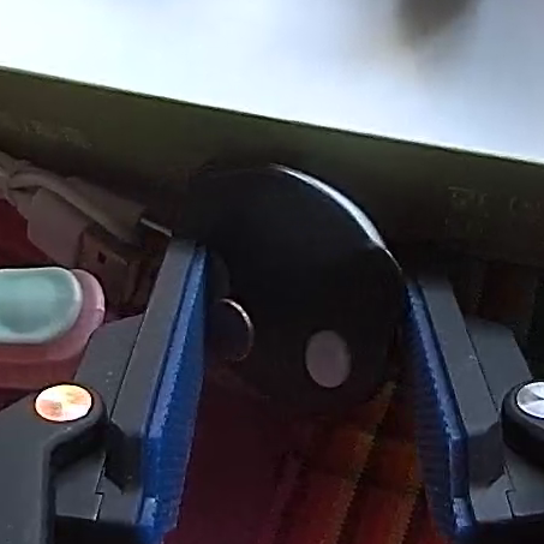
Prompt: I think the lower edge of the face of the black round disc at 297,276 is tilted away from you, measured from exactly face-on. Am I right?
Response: yes

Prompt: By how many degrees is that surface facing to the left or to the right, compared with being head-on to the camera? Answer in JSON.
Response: {"direction": "left", "degrees": 26}

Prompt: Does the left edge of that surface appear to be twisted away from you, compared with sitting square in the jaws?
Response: yes

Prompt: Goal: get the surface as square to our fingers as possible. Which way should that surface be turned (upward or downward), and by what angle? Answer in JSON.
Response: {"turn": "down", "degrees": 18}

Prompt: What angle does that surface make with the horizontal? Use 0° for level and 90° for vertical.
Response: 40 degrees

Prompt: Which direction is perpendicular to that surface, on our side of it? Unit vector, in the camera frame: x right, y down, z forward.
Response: x=-0.47, y=0.19, z=-0.86

